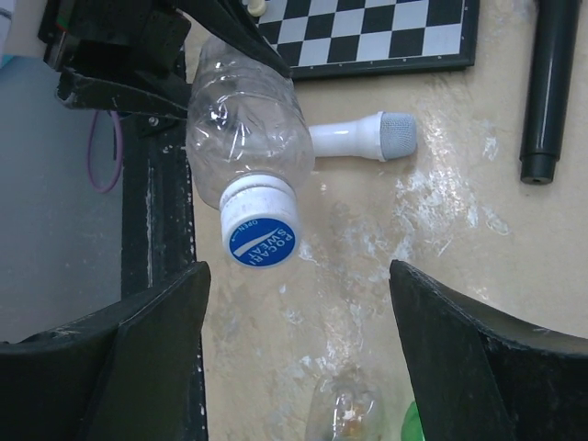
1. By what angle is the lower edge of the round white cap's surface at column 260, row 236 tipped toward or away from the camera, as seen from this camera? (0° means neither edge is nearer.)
Away by 40 deg.
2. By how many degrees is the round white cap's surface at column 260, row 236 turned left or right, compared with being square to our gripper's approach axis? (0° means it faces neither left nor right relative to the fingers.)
Right by 8 deg.
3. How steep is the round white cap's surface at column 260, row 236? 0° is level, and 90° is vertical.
60 deg.
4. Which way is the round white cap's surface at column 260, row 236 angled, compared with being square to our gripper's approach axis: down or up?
Up.
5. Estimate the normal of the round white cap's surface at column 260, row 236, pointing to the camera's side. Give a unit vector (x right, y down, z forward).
(0.12, 0.61, -0.78)
